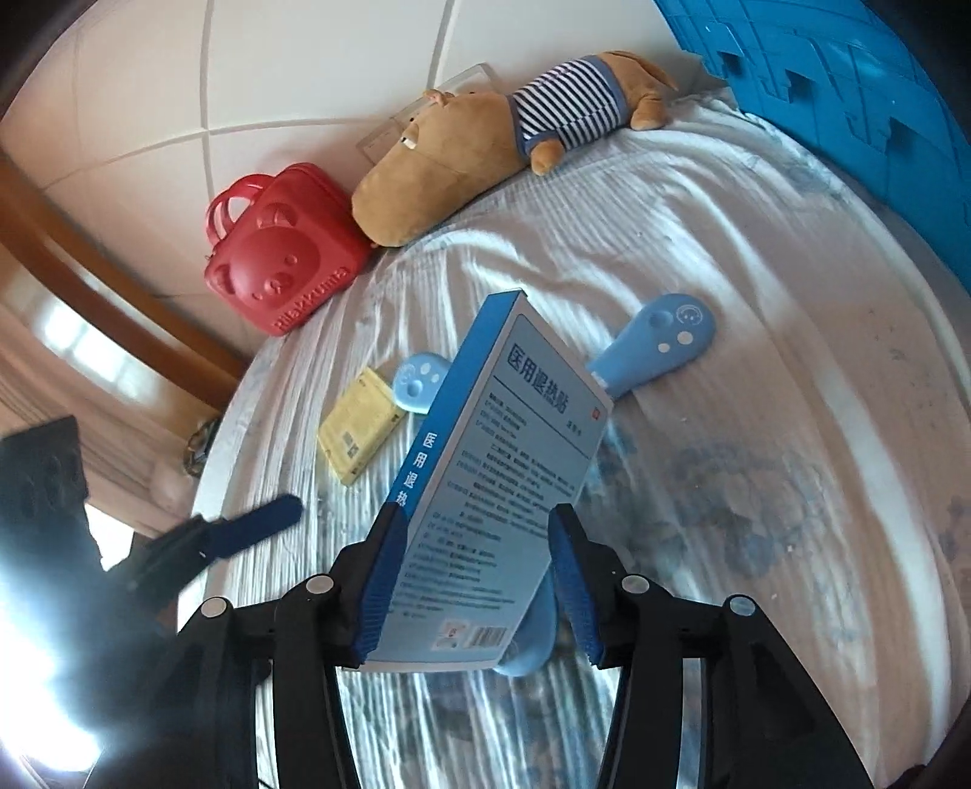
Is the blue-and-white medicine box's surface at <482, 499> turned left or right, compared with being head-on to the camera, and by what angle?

right by 41°

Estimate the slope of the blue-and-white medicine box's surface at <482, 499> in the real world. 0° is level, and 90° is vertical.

81°

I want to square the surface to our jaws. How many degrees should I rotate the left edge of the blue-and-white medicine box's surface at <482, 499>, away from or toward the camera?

turn it away from the camera by 39°

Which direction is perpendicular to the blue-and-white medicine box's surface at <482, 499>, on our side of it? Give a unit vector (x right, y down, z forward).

[0.64, 0.03, -0.76]

